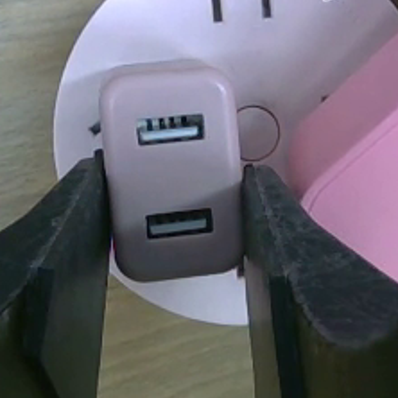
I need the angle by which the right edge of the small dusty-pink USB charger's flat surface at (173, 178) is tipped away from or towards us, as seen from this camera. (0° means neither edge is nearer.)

2° away from us

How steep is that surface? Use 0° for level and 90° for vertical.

5°

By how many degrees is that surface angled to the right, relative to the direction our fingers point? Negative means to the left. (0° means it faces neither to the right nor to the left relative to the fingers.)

7

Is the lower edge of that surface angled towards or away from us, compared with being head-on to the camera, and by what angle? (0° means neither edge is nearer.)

14° away from us

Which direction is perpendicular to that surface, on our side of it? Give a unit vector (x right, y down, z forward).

[0.07, 0.26, -0.96]

